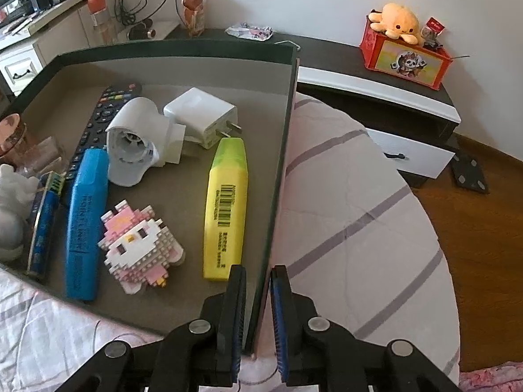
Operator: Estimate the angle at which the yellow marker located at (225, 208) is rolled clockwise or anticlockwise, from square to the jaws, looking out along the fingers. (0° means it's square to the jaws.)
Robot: Clockwise by 1 degree.
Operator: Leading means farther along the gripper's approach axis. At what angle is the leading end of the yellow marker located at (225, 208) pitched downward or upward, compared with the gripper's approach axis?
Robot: Upward by 50 degrees.
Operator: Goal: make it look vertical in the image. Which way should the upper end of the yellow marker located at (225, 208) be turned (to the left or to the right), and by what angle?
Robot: Turn it to the left by 3 degrees.
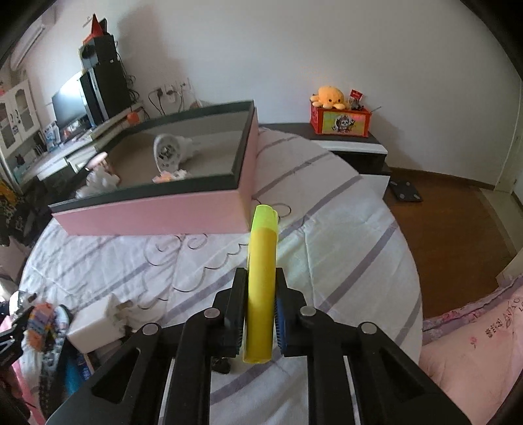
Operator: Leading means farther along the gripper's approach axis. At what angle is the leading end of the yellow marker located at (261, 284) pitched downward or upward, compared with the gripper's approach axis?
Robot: Upward by 41 degrees.
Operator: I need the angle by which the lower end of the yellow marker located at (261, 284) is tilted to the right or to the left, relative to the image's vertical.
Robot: To the left by 3 degrees.
